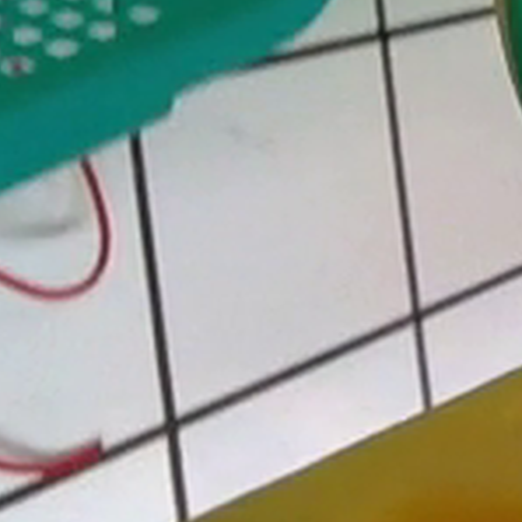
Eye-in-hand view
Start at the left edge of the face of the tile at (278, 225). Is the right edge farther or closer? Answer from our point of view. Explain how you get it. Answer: Normal (right, down, forward): x=0.61, y=0.11, z=-0.79
Result: farther
